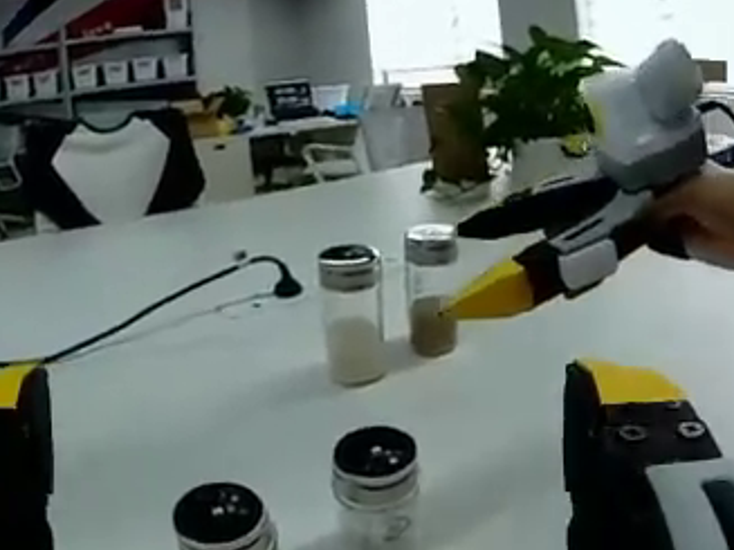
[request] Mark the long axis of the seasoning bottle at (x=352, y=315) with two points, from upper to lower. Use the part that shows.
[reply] (x=350, y=244) and (x=355, y=385)
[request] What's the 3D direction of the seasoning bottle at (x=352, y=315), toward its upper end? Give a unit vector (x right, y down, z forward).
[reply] x=-0.03, y=-0.92, z=-0.39
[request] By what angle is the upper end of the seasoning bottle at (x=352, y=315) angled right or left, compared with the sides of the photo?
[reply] 2° left
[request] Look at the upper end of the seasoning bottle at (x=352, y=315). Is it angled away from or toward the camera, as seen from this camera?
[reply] toward
